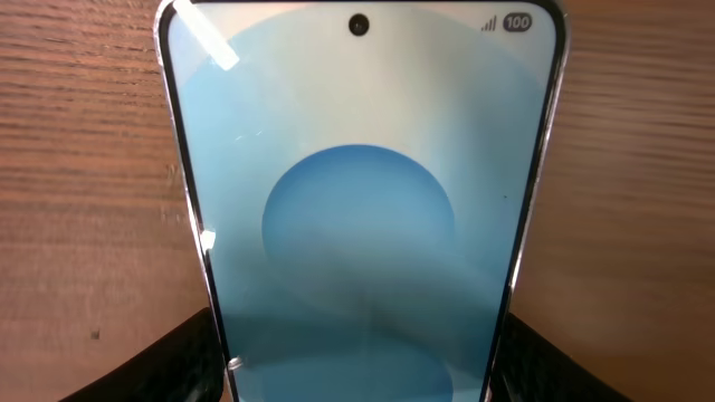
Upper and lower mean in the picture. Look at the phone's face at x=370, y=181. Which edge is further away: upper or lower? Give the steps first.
Normal (right, down, forward): [-0.01, 0.38, -0.93]
Result: the lower edge
